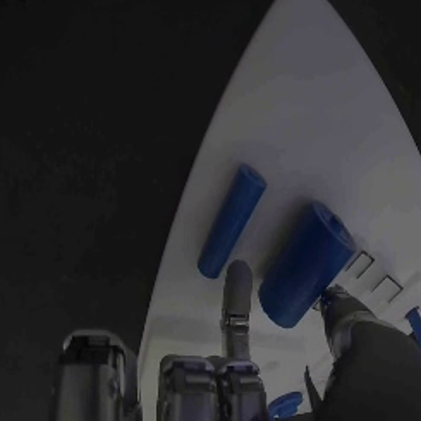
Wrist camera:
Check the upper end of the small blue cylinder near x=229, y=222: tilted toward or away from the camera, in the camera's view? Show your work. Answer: Ends: upper x=256, y=172; lower x=203, y=273
Axis, lower to upper (right, down, forward): [0.44, -0.78, -0.44]
Result: Toward
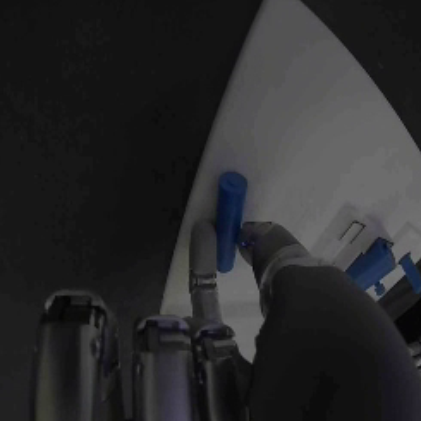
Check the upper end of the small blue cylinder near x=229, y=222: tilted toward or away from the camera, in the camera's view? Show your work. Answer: Ends: upper x=234, y=171; lower x=223, y=272
Axis, lower to upper (right, down, forward): [0.05, -0.80, -0.60]
Result: Toward
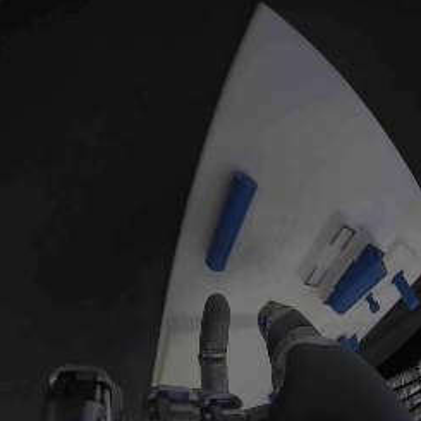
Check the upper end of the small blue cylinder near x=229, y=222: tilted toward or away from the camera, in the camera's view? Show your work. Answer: Ends: upper x=247, y=175; lower x=213, y=270
Axis, lower to upper (right, down, forward): [0.33, -0.86, -0.39]
Result: Toward
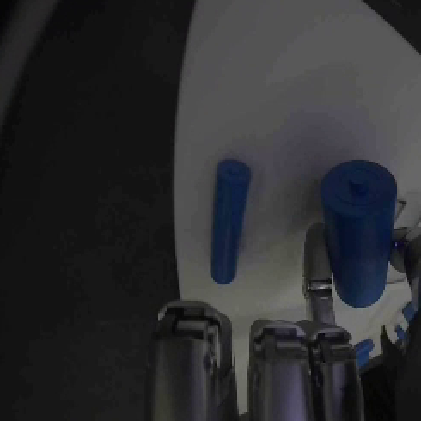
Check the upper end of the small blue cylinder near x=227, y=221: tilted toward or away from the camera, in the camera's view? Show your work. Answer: Ends: upper x=235, y=160; lower x=222, y=283
Axis, lower to upper (right, down, forward): [0.06, -0.83, -0.56]
Result: Toward
